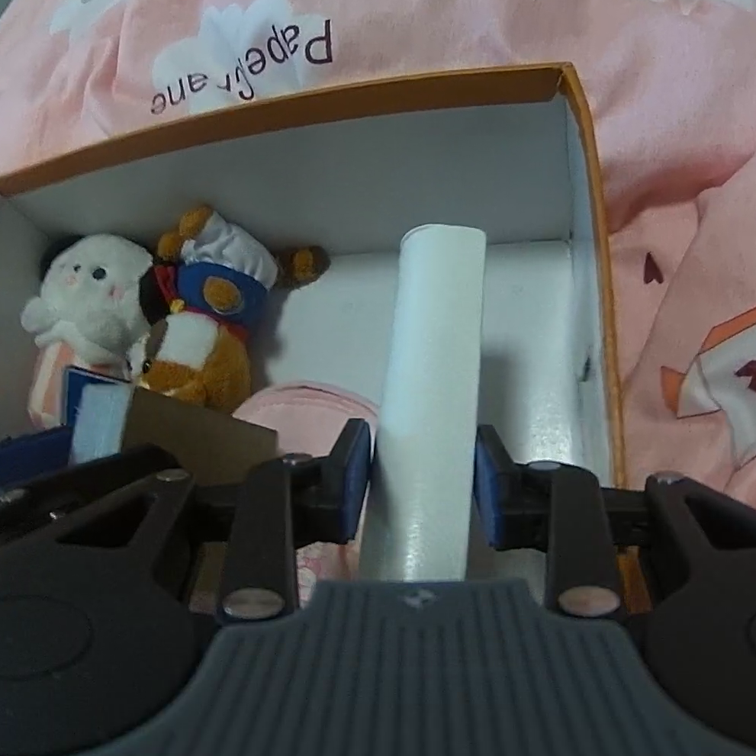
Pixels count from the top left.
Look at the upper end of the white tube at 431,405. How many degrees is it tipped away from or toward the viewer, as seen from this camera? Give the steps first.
Ends: upper 448,225; lower 413,583
Axis, lower to upper (right, down, forward): x=0.13, y=-0.91, z=0.38
Result: away by 23°

